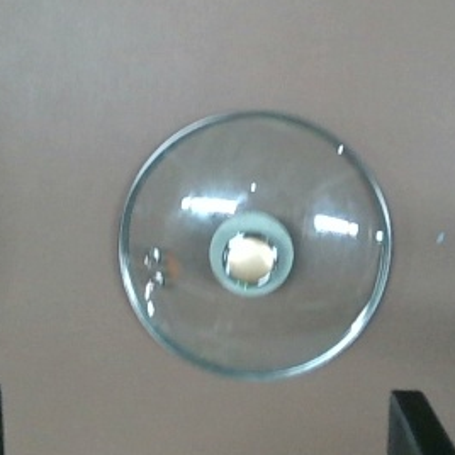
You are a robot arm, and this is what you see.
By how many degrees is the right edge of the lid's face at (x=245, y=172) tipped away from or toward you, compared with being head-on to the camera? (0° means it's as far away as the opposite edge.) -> Toward me by 1°.
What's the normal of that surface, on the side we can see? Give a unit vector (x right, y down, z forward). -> (-0.05, 0.13, -0.99)
